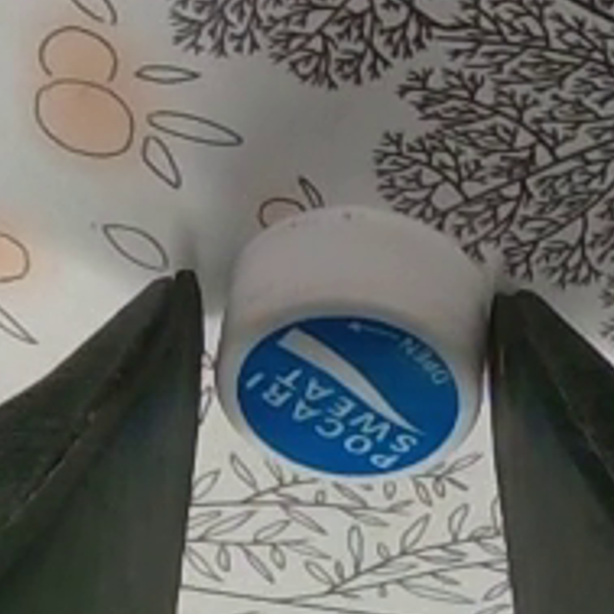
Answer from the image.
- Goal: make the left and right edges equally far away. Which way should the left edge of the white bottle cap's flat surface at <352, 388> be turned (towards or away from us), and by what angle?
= Turn it 2° towards us
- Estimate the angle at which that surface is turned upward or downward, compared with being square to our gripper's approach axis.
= 20° up
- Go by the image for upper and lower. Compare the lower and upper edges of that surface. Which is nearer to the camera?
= Upper
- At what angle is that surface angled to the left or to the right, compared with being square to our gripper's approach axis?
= 1° left
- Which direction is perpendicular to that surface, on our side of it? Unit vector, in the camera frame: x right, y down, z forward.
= (-0.05, 0.61, -0.79)
